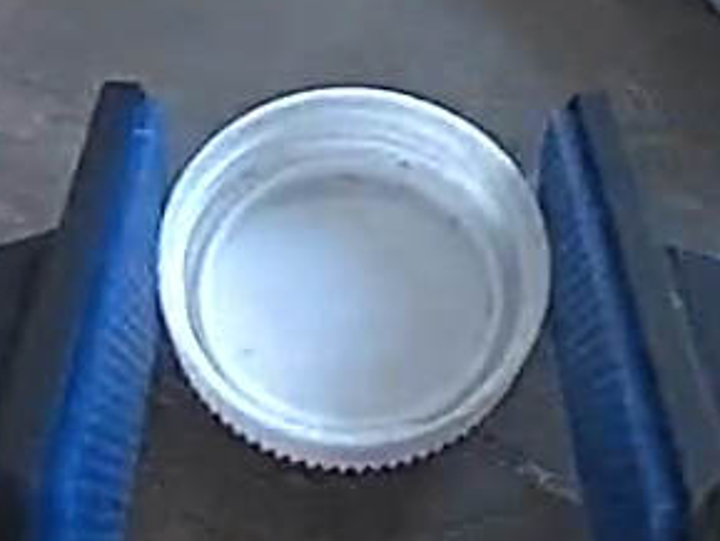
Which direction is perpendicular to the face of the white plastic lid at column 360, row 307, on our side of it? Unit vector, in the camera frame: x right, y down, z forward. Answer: [0.16, -0.14, -0.98]
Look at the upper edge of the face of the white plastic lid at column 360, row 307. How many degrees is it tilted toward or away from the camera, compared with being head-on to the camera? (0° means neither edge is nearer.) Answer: 7° away
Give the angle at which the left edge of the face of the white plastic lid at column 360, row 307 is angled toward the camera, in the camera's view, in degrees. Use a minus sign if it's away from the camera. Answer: 9
